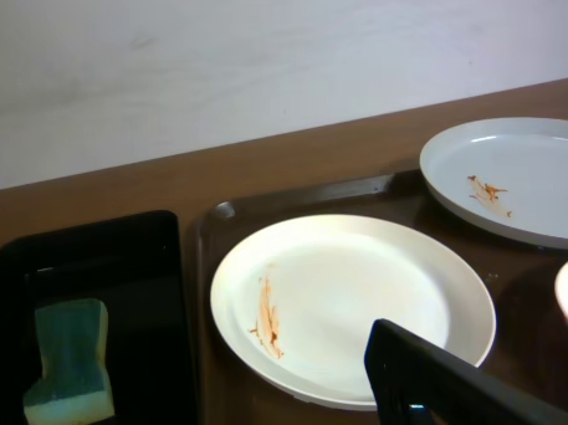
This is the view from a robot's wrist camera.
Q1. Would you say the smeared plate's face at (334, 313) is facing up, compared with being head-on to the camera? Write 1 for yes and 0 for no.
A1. 1

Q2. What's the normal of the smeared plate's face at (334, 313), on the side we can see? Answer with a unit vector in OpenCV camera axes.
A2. (-0.07, -0.83, -0.56)

